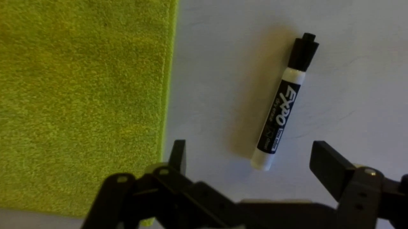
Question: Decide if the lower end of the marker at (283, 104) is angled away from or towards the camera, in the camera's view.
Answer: Away.

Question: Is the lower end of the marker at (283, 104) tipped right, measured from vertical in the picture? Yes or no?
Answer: No.

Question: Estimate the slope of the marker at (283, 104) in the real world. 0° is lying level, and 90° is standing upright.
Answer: 2°.

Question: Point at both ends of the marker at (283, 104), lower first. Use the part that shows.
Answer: (258, 169) and (310, 33)

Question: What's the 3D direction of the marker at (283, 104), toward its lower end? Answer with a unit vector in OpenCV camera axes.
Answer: x=-0.24, y=0.92, z=0.30

